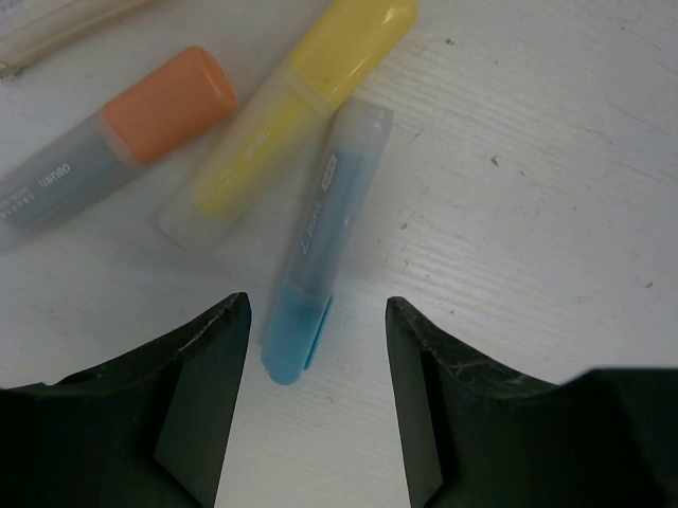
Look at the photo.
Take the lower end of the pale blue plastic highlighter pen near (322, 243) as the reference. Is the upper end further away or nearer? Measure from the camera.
nearer

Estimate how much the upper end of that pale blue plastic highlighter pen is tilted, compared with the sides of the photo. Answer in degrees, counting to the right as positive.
18

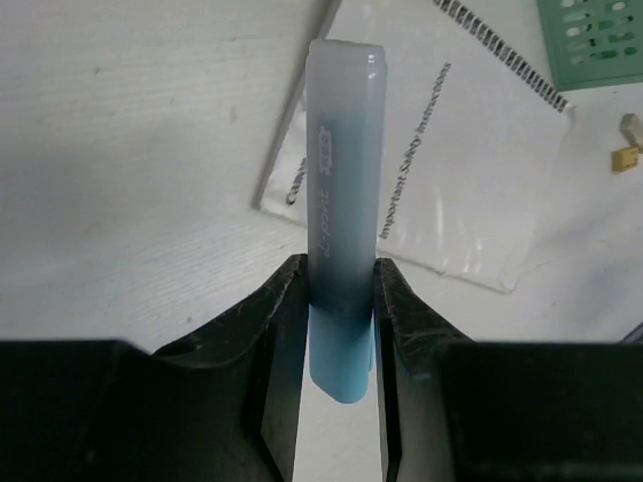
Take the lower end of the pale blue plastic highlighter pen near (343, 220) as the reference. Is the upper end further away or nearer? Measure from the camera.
nearer

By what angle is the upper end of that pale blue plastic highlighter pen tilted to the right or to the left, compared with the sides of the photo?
right by 2 degrees

